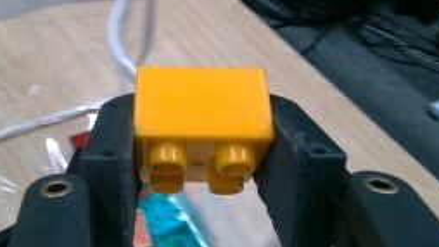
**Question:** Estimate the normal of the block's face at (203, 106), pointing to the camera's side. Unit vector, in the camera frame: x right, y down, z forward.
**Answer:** (0.15, -0.48, -0.86)

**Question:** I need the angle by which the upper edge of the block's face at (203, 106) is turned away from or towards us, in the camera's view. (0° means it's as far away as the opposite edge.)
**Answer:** Away by 31°

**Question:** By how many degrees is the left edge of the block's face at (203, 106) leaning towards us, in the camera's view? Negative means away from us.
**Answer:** 7

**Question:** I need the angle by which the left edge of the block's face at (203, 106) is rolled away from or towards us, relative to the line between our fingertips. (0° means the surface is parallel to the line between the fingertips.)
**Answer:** Towards by 1°

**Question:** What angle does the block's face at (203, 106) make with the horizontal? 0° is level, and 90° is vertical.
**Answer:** 13°

